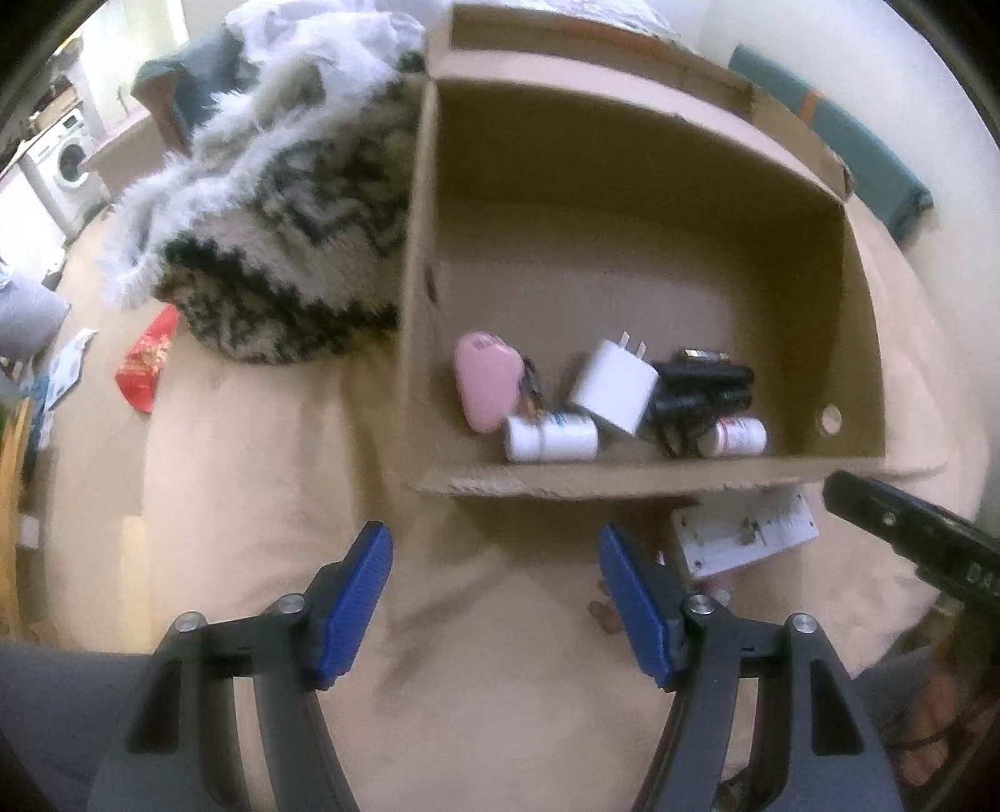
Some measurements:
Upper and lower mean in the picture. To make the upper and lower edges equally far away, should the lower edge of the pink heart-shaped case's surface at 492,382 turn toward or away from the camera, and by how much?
turn it 8° toward the camera

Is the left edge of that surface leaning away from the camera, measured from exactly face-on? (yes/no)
no

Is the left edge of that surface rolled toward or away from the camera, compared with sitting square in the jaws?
toward

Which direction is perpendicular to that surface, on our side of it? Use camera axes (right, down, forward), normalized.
(0.19, 0.19, -0.96)

